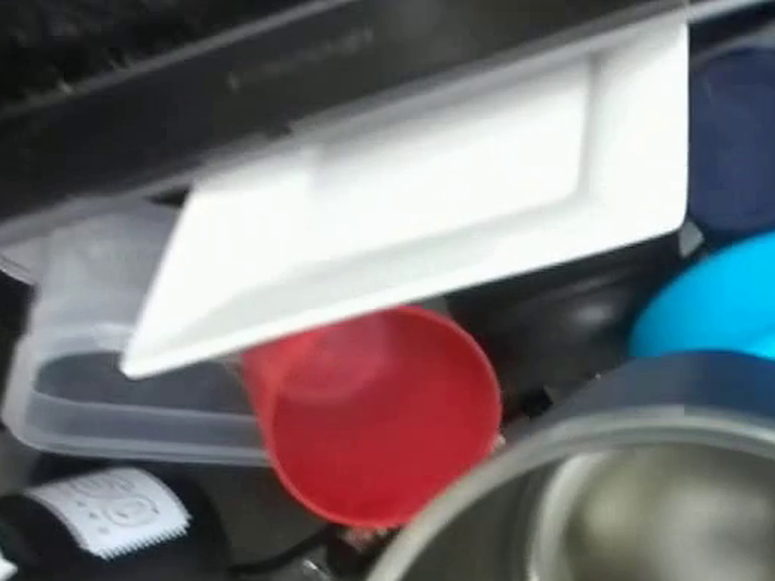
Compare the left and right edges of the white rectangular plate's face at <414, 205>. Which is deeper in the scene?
The left edge

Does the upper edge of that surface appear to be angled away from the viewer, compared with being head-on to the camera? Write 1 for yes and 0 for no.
1

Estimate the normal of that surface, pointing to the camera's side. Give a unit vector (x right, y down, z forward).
(-0.53, -0.65, -0.54)

